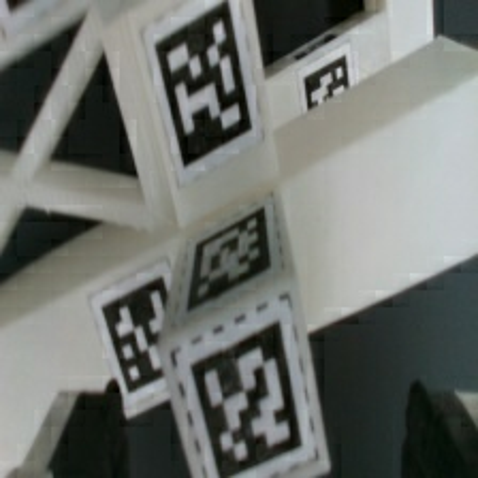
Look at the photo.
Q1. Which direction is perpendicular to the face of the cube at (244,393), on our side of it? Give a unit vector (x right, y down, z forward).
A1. x=0.02, y=0.41, z=-0.91

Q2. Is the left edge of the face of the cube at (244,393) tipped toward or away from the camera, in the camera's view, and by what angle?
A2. 2° toward the camera

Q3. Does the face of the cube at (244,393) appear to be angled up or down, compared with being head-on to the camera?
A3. down

